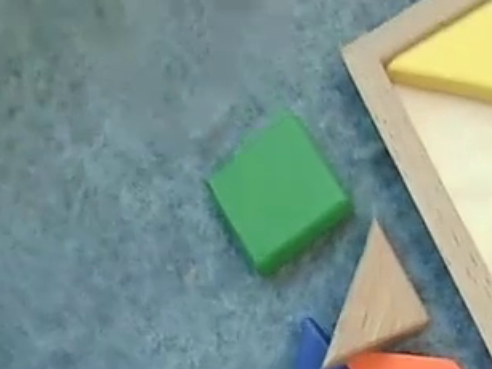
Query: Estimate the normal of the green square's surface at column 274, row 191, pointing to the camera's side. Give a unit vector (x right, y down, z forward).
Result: (-0.41, -0.33, -0.85)
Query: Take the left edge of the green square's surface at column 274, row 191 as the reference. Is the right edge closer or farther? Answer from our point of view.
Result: Closer
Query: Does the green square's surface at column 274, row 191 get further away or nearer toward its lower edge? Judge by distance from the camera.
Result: Nearer
